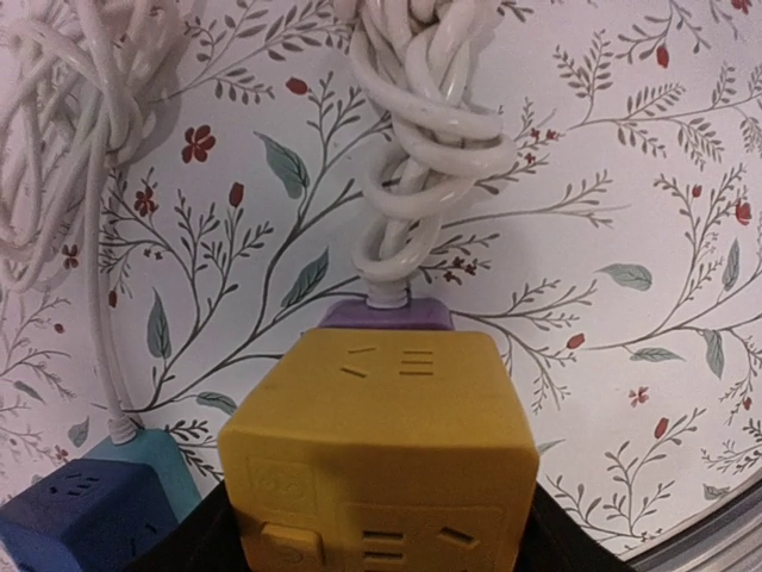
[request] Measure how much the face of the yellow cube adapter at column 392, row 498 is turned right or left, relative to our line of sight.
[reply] Left by 6°.
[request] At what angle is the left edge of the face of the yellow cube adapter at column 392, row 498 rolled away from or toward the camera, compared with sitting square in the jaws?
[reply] Away by 6°.
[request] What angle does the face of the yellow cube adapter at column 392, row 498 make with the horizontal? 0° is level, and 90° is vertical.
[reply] 2°.
